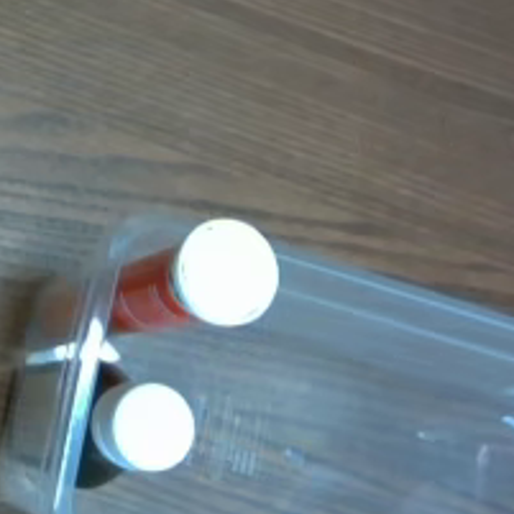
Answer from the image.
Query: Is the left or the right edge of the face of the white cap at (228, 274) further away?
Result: The right edge
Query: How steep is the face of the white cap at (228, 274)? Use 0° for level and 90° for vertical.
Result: 6°
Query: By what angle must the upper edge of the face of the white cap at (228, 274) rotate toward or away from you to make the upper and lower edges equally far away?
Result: Turn it toward me by 7°
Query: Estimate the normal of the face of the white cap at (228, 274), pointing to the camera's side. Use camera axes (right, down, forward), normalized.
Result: x=0.50, y=-0.12, z=-0.86
